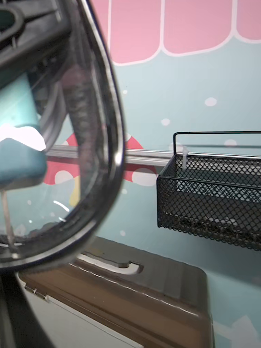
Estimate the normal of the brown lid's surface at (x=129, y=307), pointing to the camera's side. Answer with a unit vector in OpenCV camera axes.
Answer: x=-0.18, y=0.15, z=-0.97
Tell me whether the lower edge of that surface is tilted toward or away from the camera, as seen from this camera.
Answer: Away from the camera.
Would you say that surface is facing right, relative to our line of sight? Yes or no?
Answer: No.
